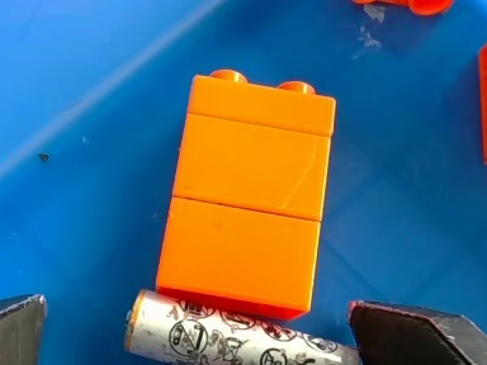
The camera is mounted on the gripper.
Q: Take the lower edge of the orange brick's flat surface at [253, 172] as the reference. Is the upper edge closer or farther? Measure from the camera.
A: farther
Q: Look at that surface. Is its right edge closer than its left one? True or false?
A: false
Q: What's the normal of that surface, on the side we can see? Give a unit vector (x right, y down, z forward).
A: x=0.14, y=-0.41, z=-0.90
